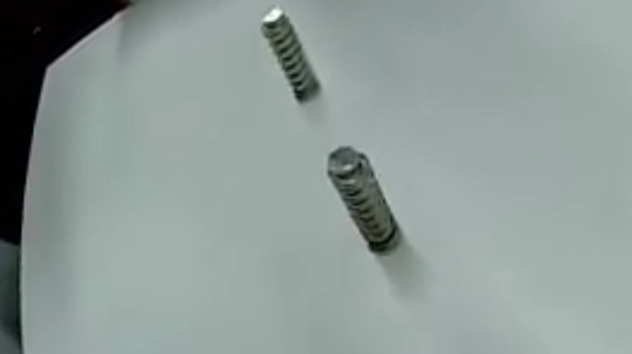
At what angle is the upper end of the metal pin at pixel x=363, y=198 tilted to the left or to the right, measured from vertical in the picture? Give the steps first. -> Ends: upper x=338, y=148; lower x=389, y=248
Result: To the left by 26 deg.
